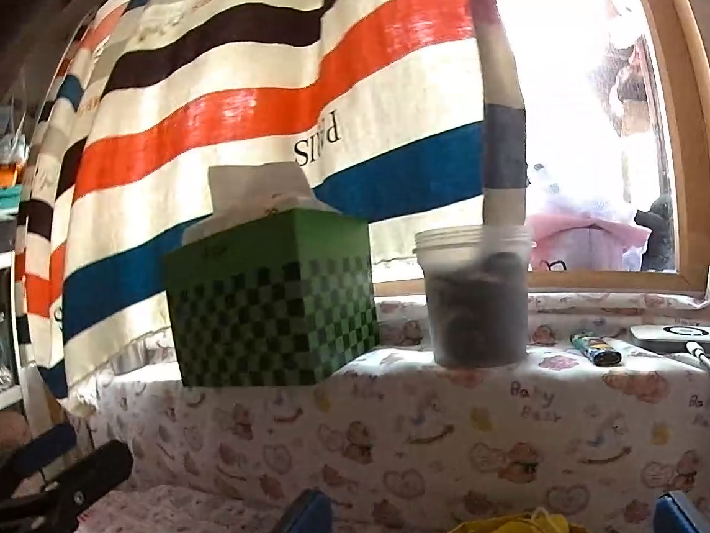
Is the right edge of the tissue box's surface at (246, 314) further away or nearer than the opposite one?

nearer

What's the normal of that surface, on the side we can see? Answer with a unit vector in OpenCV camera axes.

(-0.44, 0.05, -0.90)

